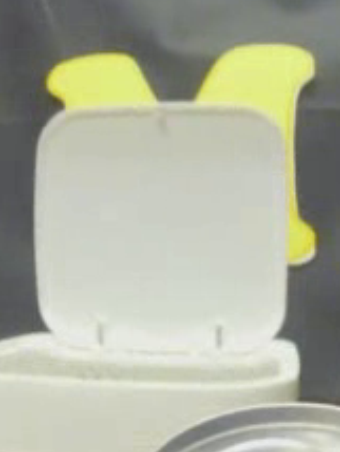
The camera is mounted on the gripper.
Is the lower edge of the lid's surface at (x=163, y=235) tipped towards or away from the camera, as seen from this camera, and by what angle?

0 degrees

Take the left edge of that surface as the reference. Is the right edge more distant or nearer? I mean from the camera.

nearer

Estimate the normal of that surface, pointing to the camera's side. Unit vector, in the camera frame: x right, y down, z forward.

(-0.20, -0.02, -0.98)

